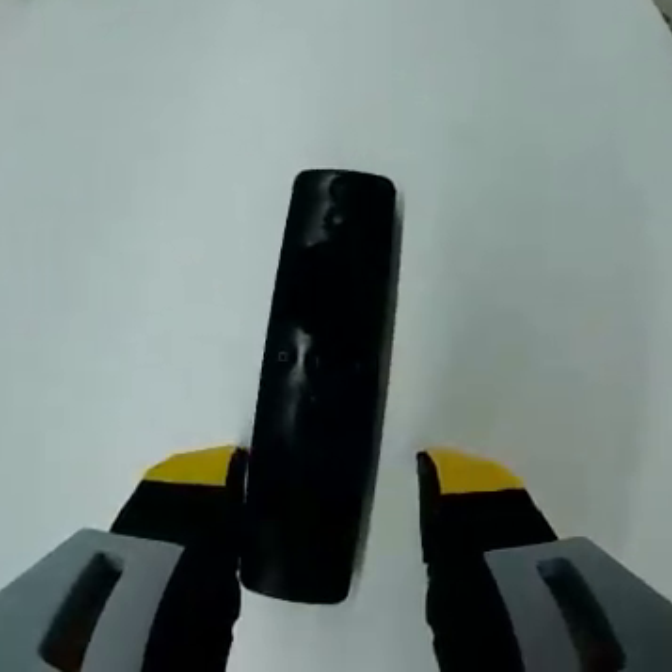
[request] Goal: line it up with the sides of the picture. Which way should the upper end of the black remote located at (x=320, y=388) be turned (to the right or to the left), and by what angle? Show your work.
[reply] Ends: upper (x=345, y=171); lower (x=296, y=601)
Result: Turn it 6 deg left.
